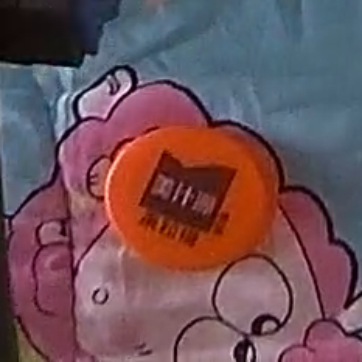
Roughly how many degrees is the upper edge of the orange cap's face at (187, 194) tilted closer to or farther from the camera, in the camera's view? 1 degree closer
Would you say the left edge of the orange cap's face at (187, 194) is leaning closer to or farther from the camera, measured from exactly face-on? farther
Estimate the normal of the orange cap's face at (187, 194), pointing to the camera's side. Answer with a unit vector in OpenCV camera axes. [-0.18, -0.01, -0.98]
